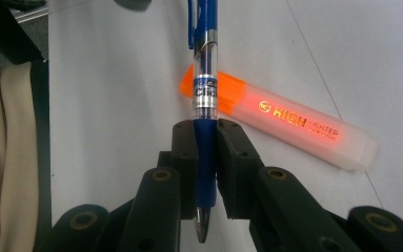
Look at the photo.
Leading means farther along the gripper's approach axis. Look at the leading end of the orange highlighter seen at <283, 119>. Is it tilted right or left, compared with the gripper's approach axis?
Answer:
Left.
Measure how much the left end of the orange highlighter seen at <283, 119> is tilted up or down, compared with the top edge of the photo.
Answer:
23 deg up.
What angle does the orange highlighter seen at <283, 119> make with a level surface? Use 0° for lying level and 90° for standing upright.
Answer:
1 deg.
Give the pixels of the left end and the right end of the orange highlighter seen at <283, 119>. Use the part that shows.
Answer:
<211, 88> and <375, 157>
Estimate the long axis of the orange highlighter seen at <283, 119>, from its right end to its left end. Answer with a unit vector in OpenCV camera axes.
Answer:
x=-0.88, y=-0.42, z=0.21
